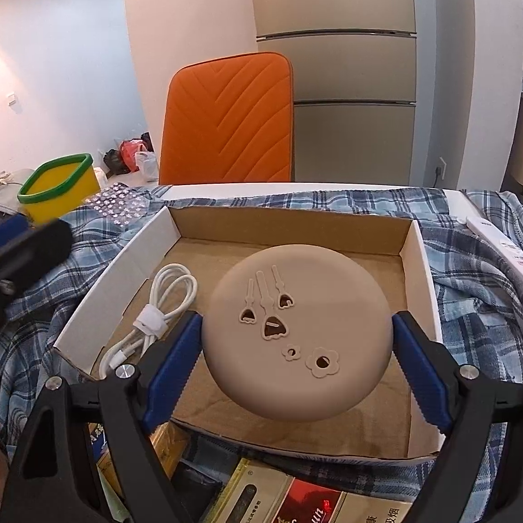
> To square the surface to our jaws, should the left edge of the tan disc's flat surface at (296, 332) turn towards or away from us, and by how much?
turn it towards us by 3°
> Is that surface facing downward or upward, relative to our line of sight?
up
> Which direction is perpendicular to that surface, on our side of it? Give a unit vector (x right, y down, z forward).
x=-0.15, y=-0.52, z=-0.84
